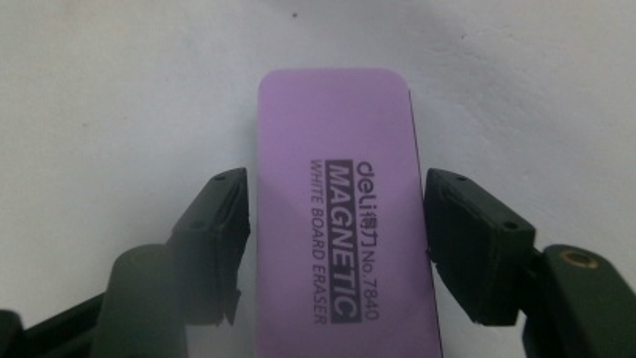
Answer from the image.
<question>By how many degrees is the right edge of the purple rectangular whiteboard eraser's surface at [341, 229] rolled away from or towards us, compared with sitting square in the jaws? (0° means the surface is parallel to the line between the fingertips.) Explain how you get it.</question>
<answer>Normal (right, down, forward): (0.05, -0.20, -0.98)
Line between the fingertips: (1.00, 0.00, 0.04)
Result: 0 degrees</answer>
